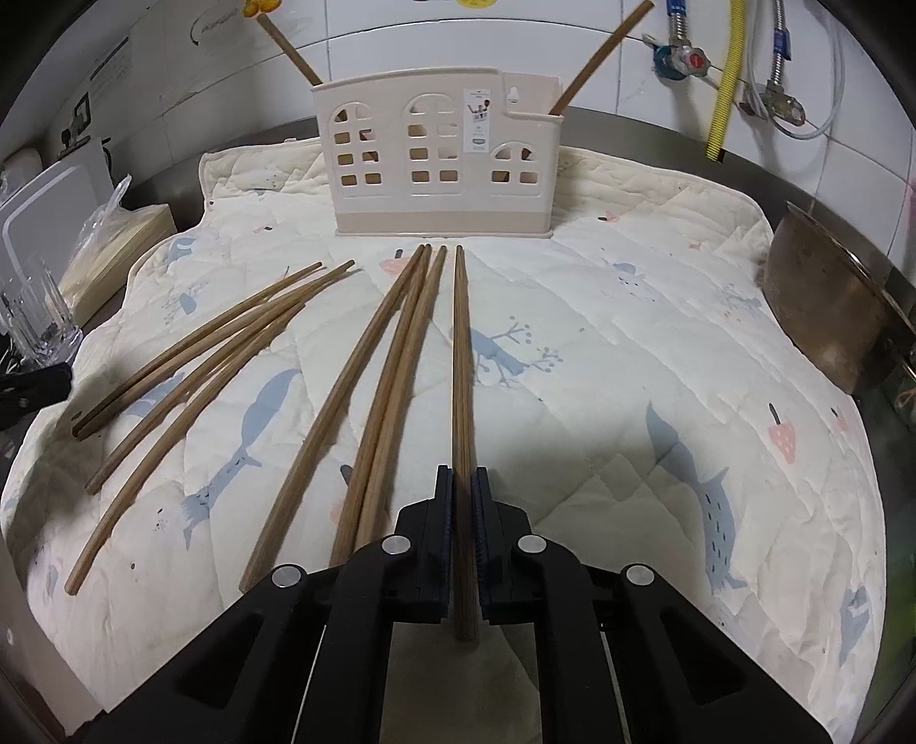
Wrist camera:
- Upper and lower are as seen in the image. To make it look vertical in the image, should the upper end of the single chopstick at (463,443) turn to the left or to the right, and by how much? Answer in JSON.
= {"turn": "right", "degrees": 1}
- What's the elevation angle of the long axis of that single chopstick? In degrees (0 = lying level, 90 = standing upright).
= 0°.
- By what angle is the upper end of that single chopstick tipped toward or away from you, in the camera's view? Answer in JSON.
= {"direction": "away", "degrees": 46}
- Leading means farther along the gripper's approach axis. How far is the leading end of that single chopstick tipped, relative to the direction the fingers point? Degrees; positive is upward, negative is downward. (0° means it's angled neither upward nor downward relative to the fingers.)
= 34
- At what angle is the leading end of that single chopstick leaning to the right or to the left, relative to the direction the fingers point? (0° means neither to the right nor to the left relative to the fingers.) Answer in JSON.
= {"direction": "none", "degrees": 0}
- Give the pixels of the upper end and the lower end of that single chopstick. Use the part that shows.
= (460,245) and (464,640)
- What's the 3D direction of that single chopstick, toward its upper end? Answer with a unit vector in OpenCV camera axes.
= x=0.00, y=-0.72, z=0.70
